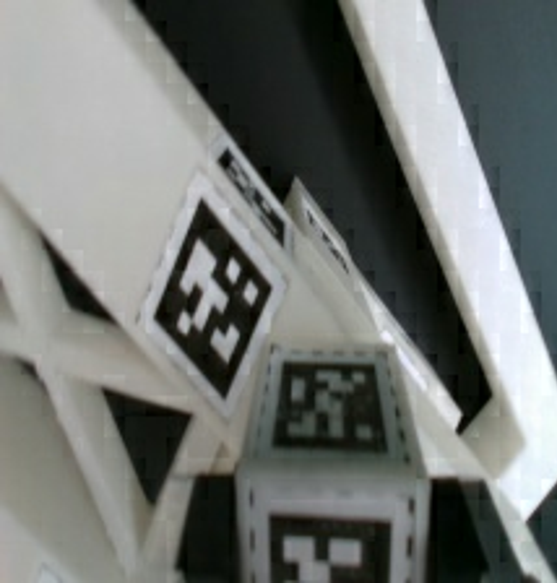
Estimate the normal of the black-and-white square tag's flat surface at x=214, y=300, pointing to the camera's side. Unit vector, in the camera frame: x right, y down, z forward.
[-0.03, 0.24, -0.97]
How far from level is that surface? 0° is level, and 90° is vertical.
4 degrees
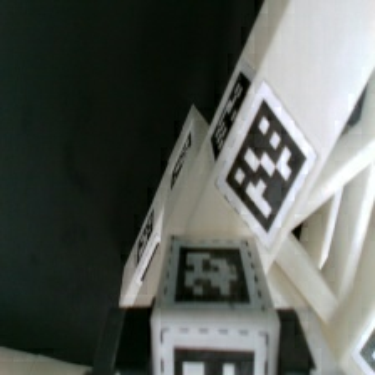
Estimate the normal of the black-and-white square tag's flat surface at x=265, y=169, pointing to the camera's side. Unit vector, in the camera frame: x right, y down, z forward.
[0.00, 0.34, -0.94]
